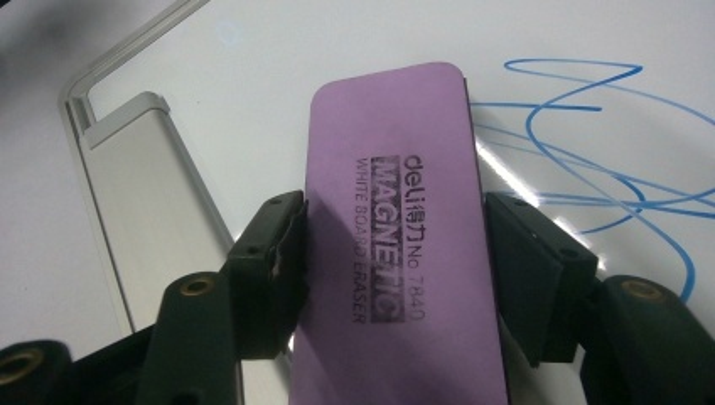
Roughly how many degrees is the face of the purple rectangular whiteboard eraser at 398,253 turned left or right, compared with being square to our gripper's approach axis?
19 deg left.
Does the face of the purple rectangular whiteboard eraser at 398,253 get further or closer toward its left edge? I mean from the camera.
Further.
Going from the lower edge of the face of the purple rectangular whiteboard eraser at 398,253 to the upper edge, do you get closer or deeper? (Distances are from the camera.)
Deeper.
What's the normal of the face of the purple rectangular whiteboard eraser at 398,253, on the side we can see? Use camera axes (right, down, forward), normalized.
(-0.25, -0.32, -0.91)
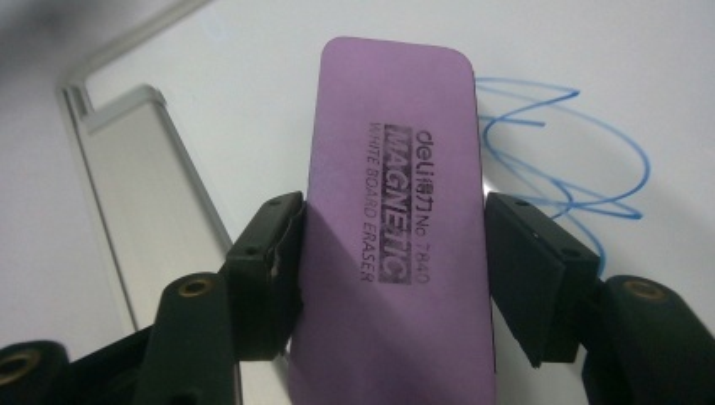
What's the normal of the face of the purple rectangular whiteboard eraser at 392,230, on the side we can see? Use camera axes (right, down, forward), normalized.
(0.03, -0.30, -0.95)
